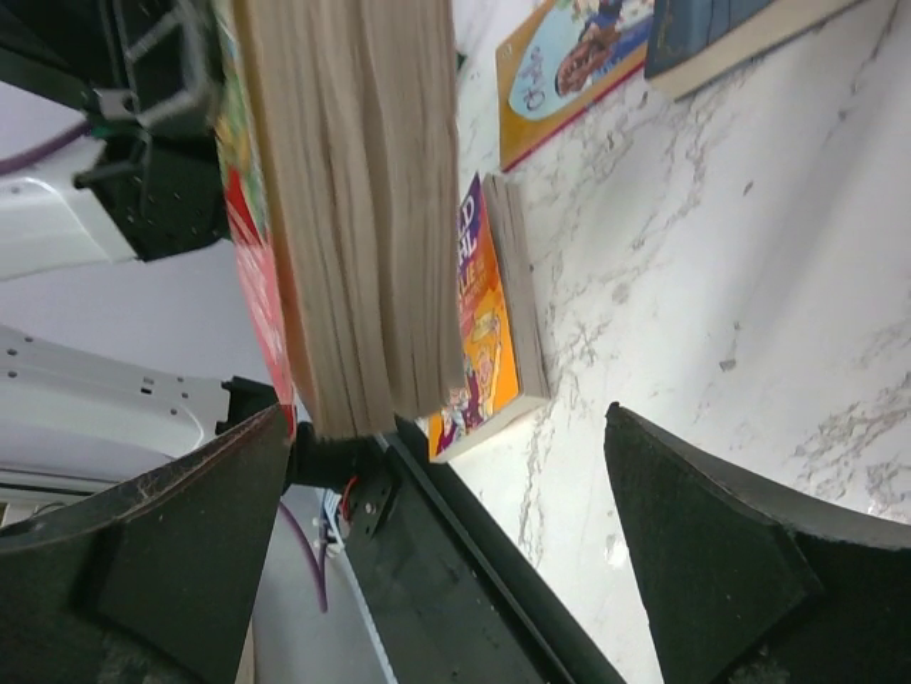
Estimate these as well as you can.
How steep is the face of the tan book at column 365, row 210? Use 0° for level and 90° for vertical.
88 degrees.
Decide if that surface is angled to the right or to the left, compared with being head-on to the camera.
Right.
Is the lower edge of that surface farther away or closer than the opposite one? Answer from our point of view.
Farther away.
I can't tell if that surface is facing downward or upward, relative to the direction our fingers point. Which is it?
Up.
